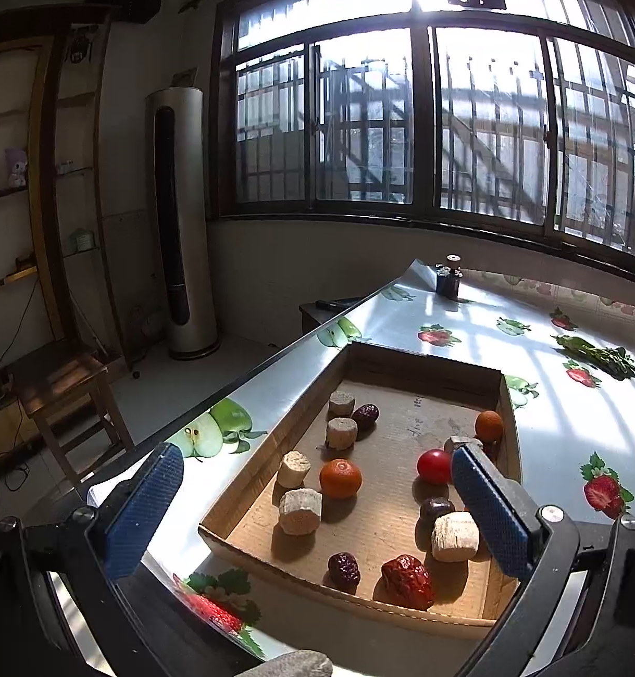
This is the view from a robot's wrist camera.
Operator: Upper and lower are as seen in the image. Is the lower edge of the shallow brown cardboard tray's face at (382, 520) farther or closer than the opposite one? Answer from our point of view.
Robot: closer
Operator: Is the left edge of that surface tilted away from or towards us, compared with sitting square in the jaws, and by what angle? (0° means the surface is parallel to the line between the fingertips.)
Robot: away from us by 1 degree
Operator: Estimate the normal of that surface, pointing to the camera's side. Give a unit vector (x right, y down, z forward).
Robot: (-0.01, -0.90, -0.44)
